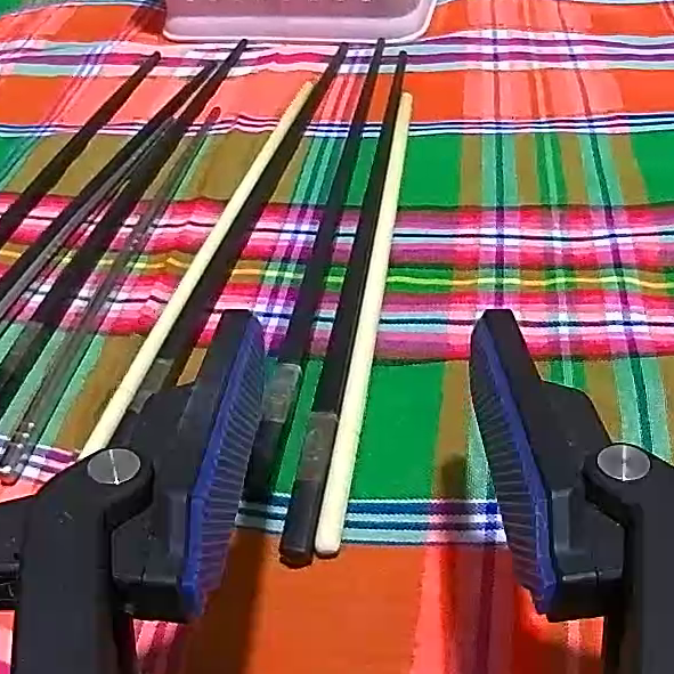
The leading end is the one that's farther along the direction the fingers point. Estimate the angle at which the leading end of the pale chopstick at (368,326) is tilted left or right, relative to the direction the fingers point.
8 degrees right
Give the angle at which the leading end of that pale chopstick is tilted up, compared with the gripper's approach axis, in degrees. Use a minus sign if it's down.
20
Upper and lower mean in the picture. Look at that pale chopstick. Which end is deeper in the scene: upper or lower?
upper
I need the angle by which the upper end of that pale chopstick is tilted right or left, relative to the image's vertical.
10 degrees right
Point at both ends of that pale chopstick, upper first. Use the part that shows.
(408,92) and (325,557)
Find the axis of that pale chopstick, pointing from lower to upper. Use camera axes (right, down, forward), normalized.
[0.16, -0.75, 0.64]
